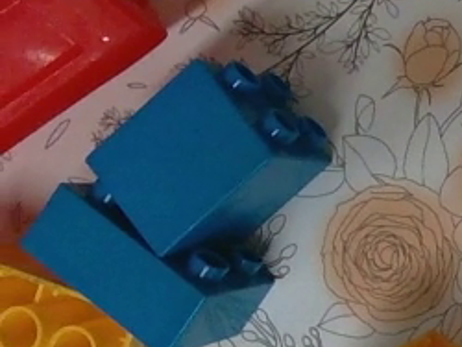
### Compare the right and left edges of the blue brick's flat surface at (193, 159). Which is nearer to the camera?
right

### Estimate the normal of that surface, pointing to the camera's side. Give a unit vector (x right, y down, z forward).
(-0.53, -0.04, -0.85)

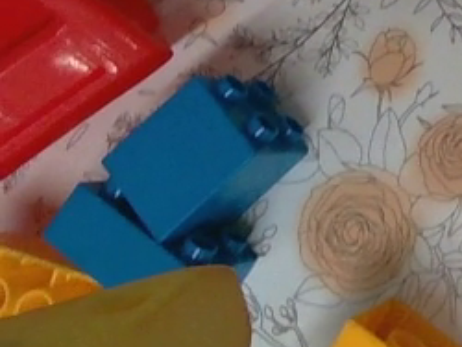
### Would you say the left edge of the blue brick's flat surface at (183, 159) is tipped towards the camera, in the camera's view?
nope

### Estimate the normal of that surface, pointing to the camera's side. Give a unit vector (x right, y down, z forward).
(-0.54, 0.00, -0.84)

